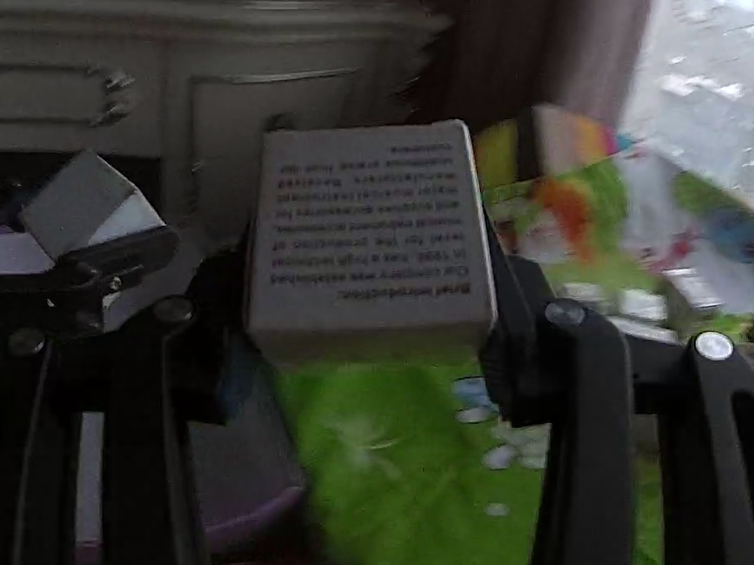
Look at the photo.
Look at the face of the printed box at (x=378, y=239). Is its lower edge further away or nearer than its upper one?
Nearer
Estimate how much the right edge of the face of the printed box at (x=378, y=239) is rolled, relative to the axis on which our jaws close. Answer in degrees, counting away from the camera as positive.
-4
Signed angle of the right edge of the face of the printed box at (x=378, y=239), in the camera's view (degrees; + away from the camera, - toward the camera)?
-3
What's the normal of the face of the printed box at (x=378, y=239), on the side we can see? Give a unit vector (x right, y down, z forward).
x=-0.05, y=-0.33, z=-0.94
